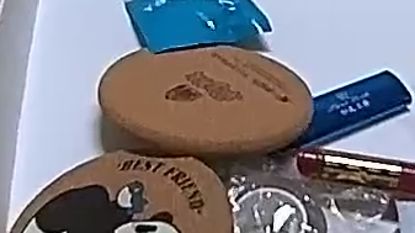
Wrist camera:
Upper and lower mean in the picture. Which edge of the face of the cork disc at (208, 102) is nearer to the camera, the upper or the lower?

lower

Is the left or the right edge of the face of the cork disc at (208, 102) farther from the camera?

right

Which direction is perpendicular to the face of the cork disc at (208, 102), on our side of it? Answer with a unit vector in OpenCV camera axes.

(0.08, -0.85, -0.52)

